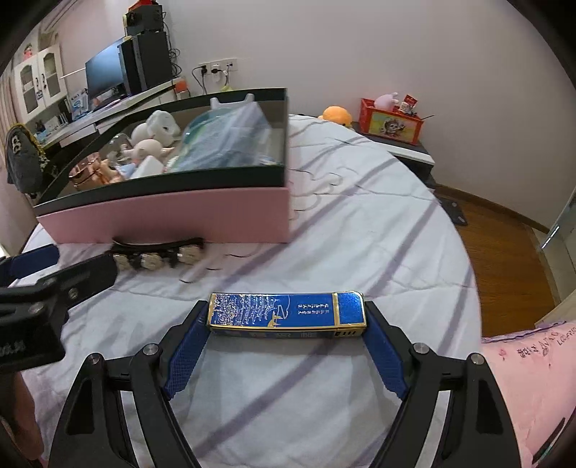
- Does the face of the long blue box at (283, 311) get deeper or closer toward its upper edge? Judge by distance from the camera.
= deeper
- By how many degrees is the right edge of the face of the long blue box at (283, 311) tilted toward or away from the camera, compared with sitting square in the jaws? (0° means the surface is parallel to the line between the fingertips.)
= 5 degrees toward
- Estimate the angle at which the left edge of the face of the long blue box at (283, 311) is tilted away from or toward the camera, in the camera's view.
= 5 degrees away
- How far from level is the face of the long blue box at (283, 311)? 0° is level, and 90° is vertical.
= 3 degrees
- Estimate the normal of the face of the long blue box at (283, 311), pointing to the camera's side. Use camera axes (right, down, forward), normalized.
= [-0.06, -0.67, -0.74]
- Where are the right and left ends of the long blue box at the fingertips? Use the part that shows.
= (367, 311) and (207, 312)
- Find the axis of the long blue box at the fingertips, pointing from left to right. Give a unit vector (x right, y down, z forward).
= [1.00, -0.03, -0.05]
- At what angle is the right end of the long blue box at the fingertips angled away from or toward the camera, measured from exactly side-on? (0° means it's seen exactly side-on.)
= 4 degrees toward
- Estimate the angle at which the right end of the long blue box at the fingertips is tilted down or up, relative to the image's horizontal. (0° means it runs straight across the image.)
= 0 degrees
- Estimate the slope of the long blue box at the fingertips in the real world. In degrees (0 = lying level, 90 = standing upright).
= 3 degrees
